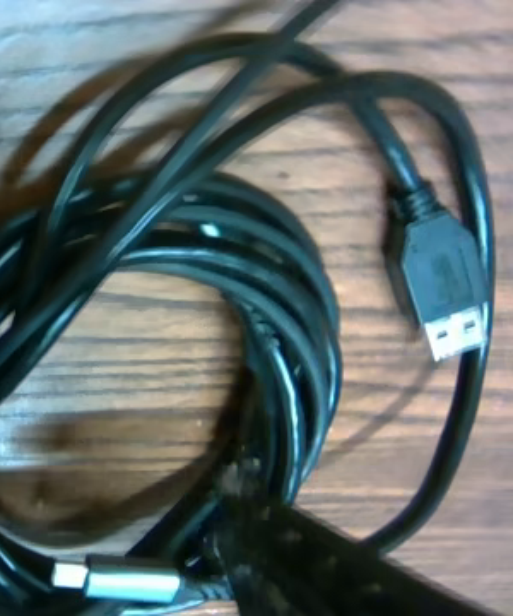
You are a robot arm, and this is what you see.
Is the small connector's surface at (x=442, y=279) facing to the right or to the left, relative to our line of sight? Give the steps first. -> Normal (right, down, forward): x=0.47, y=0.36, z=-0.81
Result: to the right
